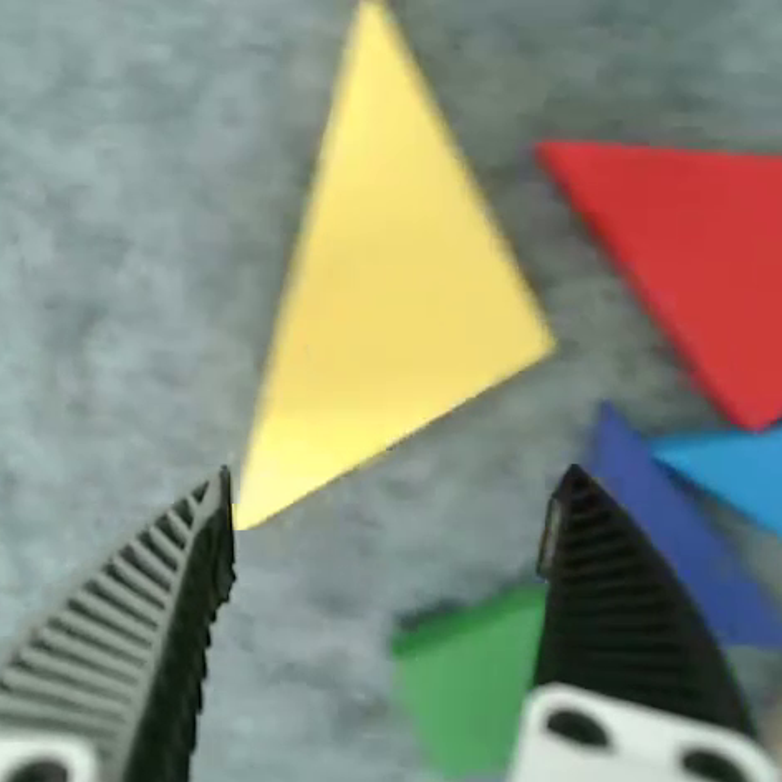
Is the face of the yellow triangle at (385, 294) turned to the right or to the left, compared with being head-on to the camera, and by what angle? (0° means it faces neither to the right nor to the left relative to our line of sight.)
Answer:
To the right by 5 degrees.
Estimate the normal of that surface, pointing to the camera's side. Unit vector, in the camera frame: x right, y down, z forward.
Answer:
(0.09, 0.23, -0.97)
